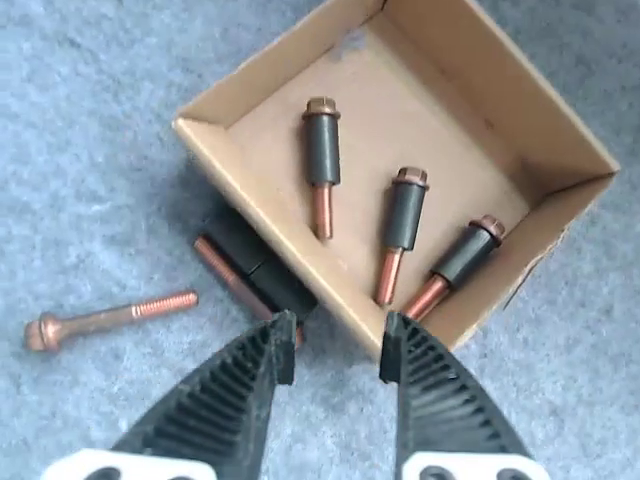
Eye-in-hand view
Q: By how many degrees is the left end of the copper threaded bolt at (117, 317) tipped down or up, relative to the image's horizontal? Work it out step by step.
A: Ends: left (24, 338); right (198, 297)
Result: Down by 13°.
